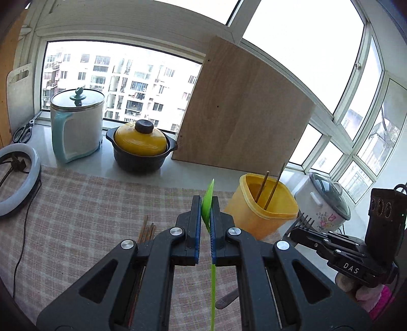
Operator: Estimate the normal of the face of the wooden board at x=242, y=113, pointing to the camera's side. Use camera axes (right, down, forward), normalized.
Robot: [0.28, 0.54, -0.79]
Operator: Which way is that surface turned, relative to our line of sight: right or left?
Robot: right
